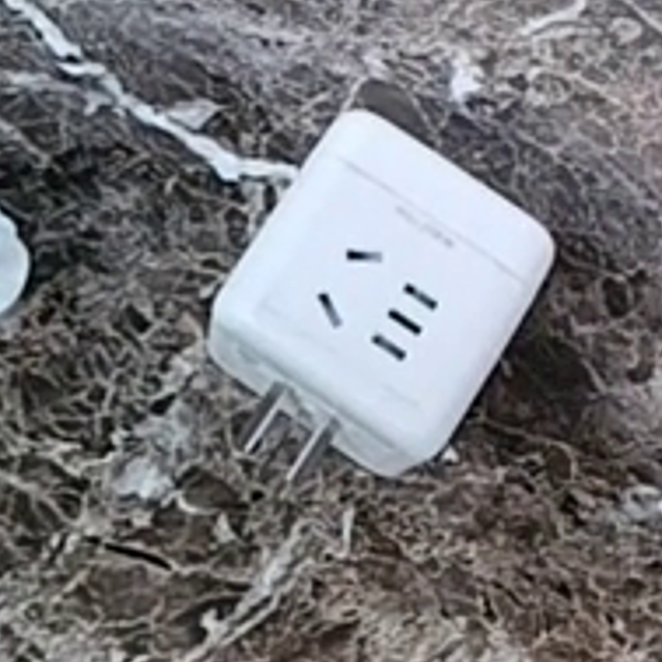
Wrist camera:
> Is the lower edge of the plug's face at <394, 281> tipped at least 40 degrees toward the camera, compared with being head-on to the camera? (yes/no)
no
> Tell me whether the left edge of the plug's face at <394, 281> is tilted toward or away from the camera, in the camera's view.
toward
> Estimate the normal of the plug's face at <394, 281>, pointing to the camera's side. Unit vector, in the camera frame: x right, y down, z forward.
[0.12, -0.22, -0.97]
